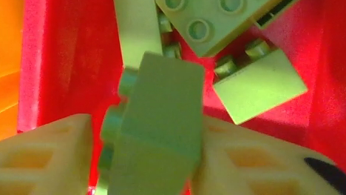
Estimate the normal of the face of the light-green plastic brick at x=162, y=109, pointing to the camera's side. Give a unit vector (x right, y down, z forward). x=0.18, y=-0.52, z=-0.84
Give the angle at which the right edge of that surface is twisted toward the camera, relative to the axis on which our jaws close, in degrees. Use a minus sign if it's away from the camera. -5
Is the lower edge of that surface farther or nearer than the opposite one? nearer
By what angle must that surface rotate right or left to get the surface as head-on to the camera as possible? turn it 10 degrees left
